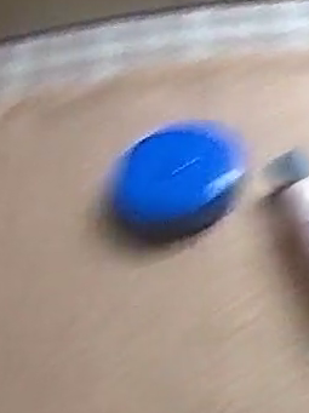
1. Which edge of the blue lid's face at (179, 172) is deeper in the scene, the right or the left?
left
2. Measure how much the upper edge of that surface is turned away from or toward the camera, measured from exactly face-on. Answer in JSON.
{"direction": "away", "degrees": 45}
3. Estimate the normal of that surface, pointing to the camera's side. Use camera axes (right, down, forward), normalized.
x=-0.17, y=-0.67, z=-0.72
